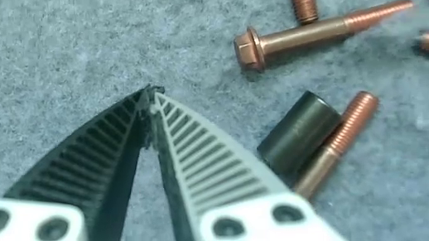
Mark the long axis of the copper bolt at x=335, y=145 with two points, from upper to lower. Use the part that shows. x=371, y=94 and x=301, y=196
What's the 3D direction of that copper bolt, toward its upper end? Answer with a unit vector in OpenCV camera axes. [0.57, -0.81, -0.09]
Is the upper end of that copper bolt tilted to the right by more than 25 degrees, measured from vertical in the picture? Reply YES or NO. YES
